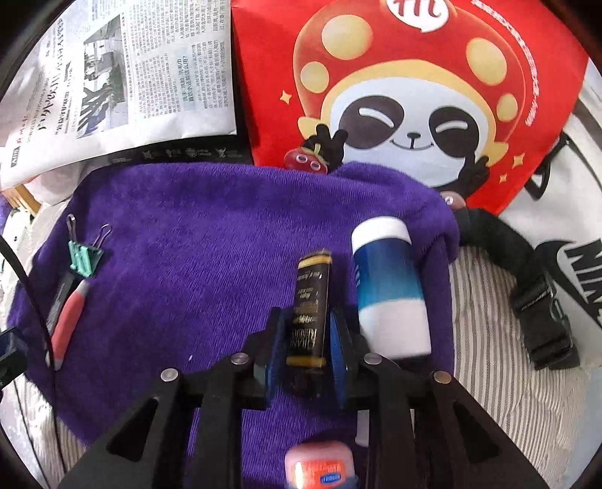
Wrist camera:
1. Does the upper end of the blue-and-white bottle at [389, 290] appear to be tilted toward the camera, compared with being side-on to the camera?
no
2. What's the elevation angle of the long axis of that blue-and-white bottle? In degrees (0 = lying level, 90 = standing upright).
2 degrees
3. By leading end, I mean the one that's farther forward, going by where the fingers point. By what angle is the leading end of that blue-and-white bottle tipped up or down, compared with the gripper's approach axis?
45 degrees up
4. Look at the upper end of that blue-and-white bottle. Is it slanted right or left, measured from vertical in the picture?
left
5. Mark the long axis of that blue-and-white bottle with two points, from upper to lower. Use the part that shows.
[375, 217] and [398, 363]
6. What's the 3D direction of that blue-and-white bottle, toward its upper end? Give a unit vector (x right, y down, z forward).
x=0.01, y=-0.84, z=0.55
